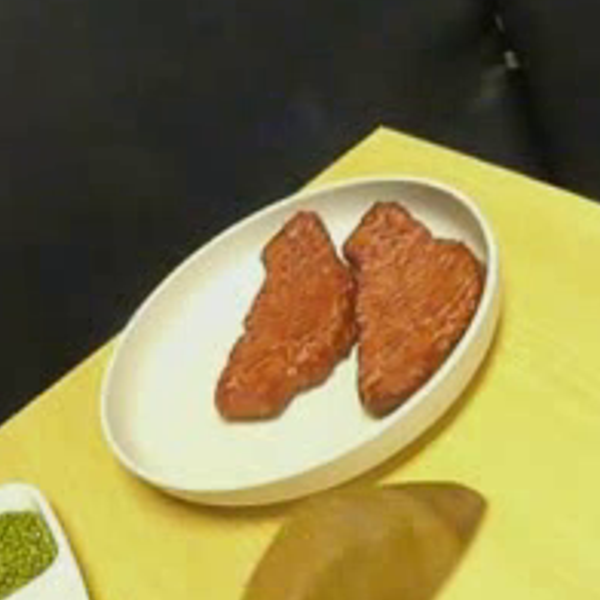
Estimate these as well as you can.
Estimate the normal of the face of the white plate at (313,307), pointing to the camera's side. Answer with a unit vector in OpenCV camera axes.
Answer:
x=-0.54, y=-0.60, z=-0.59
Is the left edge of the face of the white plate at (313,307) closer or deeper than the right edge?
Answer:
Deeper
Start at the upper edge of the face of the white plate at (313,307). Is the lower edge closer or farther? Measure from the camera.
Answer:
Closer
